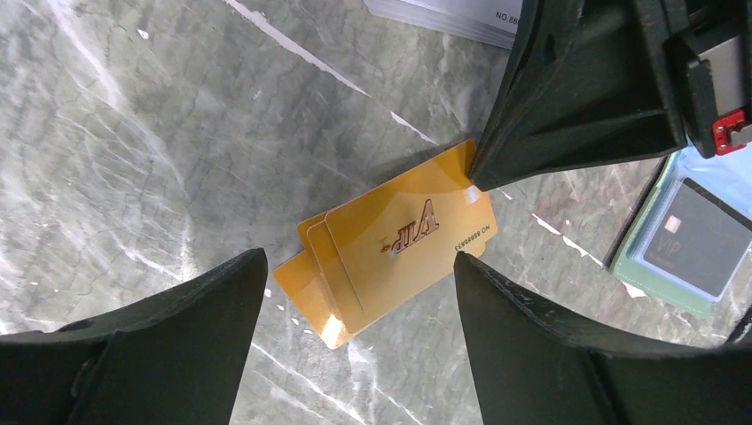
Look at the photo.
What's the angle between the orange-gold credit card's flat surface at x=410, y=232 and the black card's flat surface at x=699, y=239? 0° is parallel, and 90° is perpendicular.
2 deg
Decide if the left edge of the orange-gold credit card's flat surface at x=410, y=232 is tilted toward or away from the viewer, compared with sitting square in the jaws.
toward
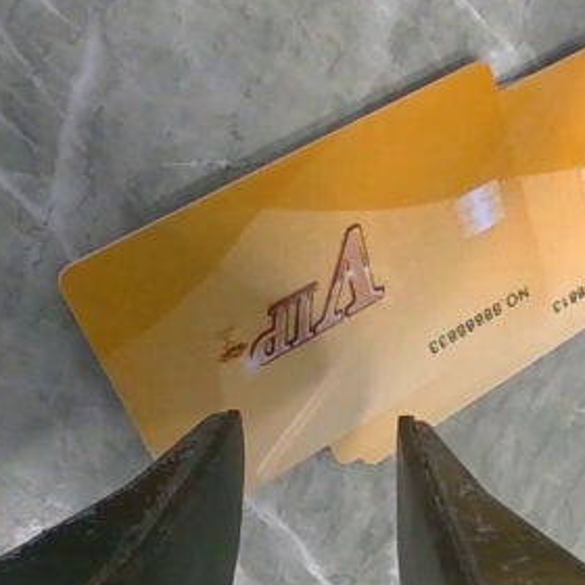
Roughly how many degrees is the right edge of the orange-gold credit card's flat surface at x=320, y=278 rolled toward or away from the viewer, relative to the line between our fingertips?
26 deg away
